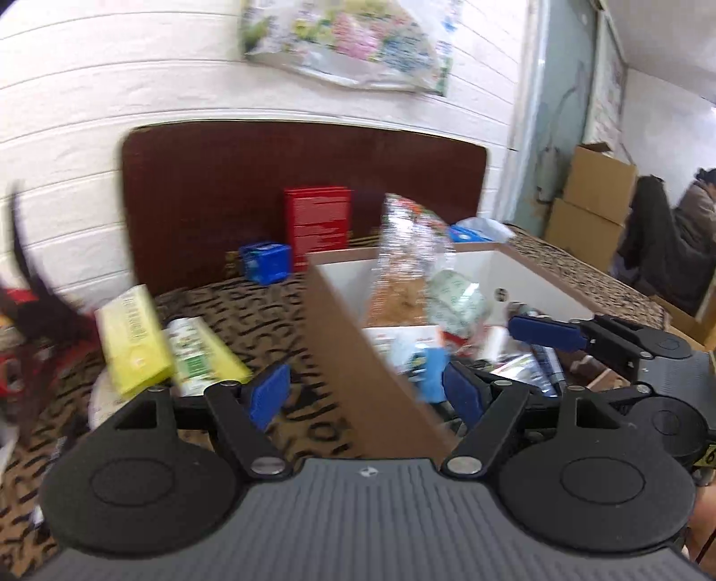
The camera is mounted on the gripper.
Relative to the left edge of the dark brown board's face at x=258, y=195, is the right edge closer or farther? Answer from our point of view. Farther.
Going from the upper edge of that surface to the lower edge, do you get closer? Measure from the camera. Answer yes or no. No.
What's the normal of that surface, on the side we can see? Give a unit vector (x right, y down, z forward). [0.61, 0.43, -0.67]
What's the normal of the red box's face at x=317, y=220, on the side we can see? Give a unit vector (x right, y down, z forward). [0.42, 0.44, -0.80]
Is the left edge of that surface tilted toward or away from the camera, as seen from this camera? Toward.
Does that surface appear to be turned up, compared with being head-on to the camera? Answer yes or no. No.
